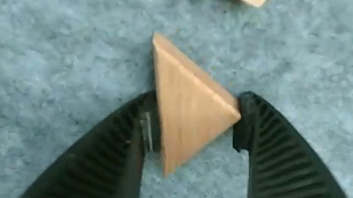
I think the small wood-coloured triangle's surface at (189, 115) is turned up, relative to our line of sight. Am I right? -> no
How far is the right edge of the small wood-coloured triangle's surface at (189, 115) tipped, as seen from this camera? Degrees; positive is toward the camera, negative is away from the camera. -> 3
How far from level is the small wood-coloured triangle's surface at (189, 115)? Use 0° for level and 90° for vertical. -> 3 degrees
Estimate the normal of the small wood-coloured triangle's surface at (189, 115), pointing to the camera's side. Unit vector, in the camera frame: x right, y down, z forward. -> (-0.08, 0.50, -0.86)
